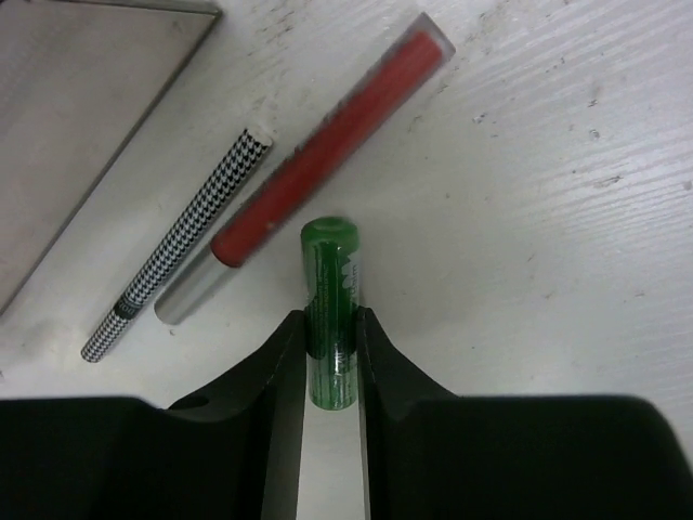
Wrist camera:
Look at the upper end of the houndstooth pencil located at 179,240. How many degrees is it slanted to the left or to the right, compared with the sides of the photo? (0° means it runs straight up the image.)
to the right by 38°
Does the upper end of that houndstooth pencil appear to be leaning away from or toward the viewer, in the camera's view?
toward the viewer
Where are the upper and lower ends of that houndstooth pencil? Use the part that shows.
263,133 and 86,360
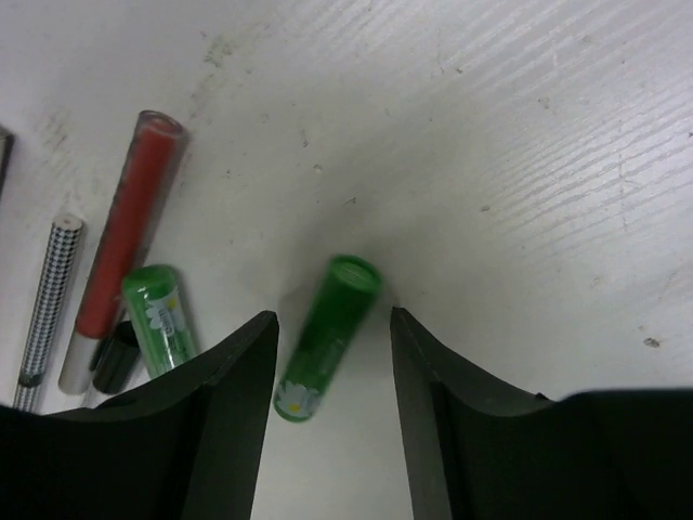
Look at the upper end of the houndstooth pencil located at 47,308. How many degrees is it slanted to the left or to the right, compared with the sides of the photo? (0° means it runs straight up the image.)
to the right by 14°
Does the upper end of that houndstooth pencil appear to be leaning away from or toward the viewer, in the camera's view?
toward the viewer
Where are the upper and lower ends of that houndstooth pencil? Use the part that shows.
71,214 and 21,411
